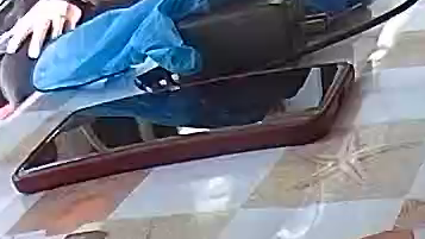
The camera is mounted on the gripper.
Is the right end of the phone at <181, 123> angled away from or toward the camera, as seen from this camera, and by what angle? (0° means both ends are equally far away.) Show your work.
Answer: Ends: right <355, 97>; left <11, 166>
Axis, left to right (right, down, forward): x=0.92, y=-0.13, z=-0.36
Result: Toward by 25 degrees.
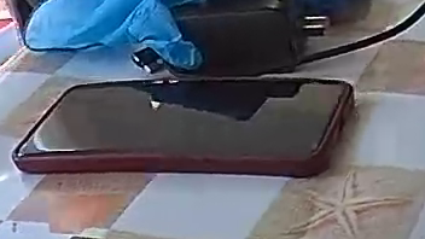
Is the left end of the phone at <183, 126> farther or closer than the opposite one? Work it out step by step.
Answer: Ends: left <12, 133>; right <354, 132>
Axis, right to left (right, down, forward): x=-0.92, y=-0.01, z=0.39
Result: Farther.
